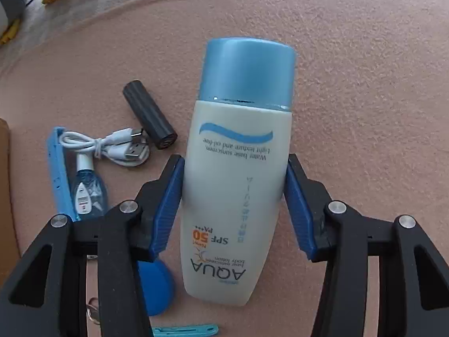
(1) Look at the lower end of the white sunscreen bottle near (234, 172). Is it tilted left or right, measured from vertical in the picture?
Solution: Left.
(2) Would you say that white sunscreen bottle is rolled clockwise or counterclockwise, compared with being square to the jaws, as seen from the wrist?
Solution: Clockwise.
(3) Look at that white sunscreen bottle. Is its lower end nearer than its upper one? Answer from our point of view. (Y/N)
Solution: N
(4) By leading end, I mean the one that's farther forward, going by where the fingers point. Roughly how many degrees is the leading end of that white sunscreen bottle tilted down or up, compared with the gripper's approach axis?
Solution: Up by 70 degrees.
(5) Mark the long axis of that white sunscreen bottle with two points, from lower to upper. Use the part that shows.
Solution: (212, 302) and (254, 39)
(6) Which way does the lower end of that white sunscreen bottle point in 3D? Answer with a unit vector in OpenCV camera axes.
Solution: [-0.15, 0.97, 0.21]
